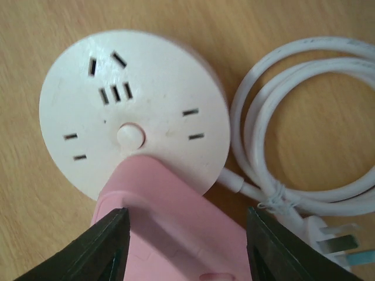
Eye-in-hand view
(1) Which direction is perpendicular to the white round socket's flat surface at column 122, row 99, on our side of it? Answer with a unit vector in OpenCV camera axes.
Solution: (-0.11, 0.39, -0.91)
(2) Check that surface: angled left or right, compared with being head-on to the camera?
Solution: left
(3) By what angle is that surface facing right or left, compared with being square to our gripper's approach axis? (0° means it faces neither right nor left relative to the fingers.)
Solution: left by 6 degrees
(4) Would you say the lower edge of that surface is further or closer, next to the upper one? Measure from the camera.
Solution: further
